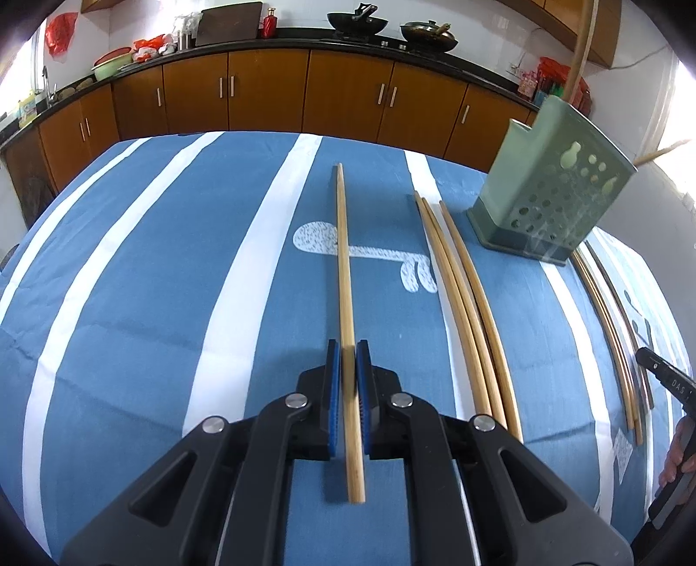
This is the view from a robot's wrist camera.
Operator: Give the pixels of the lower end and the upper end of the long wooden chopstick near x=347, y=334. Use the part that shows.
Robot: x=355, y=503 and x=339, y=163
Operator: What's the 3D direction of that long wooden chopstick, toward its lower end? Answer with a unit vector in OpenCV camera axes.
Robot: x=0.04, y=0.78, z=-0.63
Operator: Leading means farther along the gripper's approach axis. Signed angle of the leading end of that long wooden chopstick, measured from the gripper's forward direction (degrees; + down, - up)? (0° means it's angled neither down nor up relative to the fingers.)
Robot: -36
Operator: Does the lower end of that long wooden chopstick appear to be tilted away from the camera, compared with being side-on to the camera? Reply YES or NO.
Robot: NO
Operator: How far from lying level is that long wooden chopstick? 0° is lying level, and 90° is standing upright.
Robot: 1 degree.
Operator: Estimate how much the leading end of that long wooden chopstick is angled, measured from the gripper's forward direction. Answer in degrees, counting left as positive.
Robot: 3
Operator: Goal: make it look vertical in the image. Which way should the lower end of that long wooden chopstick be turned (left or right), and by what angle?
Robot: Turn it left by 3 degrees.
